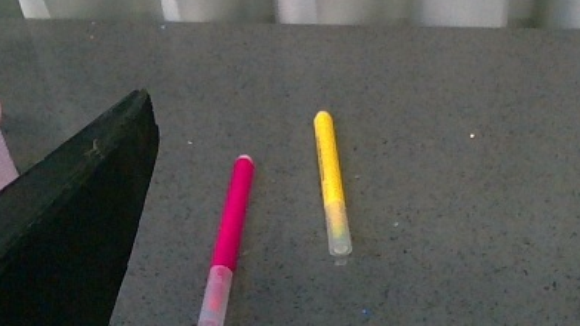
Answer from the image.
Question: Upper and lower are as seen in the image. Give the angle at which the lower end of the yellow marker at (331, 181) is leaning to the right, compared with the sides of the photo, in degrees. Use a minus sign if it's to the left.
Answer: 8

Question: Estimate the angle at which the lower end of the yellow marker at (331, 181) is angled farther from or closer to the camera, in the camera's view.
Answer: closer to the camera by 37 deg

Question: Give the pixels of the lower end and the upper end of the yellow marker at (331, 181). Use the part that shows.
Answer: (341, 256) and (321, 111)

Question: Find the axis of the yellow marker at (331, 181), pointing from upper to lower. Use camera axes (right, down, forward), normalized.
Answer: (0.07, 0.78, -0.63)

